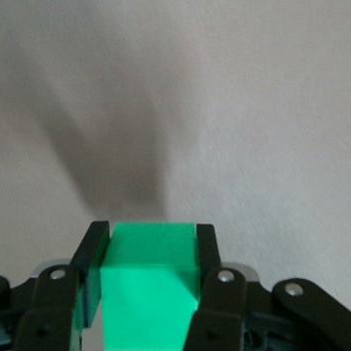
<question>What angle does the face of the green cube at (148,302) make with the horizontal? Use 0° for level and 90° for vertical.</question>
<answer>6°.</answer>
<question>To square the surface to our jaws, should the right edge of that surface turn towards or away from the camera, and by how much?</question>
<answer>0°.</answer>
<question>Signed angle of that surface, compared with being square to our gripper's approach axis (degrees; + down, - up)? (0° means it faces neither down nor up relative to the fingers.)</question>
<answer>2</answer>
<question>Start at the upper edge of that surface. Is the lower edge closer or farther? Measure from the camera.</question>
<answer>Farther.</answer>
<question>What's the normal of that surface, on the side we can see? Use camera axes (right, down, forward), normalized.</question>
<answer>[-0.01, 0.27, -0.96]</answer>
